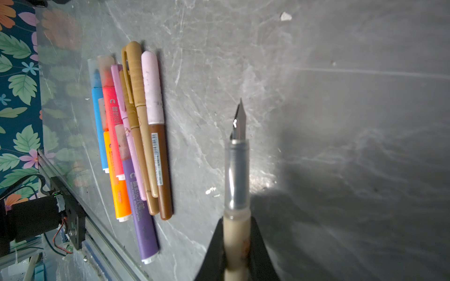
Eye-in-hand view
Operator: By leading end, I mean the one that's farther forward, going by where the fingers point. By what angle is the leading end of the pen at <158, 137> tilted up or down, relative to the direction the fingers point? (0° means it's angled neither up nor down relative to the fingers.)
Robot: 65 degrees up.
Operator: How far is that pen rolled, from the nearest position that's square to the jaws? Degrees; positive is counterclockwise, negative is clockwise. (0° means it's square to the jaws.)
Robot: 7
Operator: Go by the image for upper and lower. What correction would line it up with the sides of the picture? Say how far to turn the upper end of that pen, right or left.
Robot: Turn it 7 degrees right.
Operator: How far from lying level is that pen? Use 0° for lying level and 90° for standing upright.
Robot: 2 degrees.
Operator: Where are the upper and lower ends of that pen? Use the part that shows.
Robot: <147, 51> and <168, 219>
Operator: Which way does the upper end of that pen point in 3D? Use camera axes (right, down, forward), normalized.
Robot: (-0.12, -0.99, -0.06)
